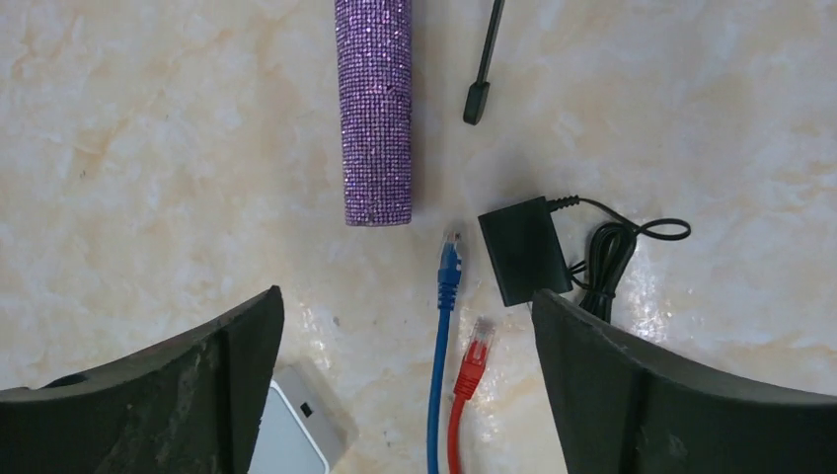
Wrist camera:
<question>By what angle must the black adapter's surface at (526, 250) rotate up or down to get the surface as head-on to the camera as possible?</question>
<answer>turn it 8° up</answer>
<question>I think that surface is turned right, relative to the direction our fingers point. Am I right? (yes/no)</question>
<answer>no</answer>
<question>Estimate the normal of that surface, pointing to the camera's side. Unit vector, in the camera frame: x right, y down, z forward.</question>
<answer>[-0.24, 0.10, -0.97]</answer>
